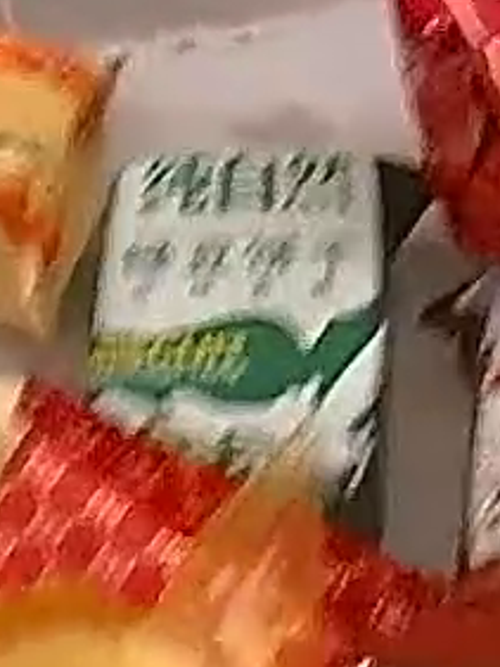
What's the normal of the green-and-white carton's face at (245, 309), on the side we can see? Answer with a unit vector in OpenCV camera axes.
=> x=-0.09, y=-0.63, z=-0.77
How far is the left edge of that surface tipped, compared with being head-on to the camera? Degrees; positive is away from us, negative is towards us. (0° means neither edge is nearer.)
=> 7
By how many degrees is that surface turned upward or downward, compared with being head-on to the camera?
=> 40 degrees up
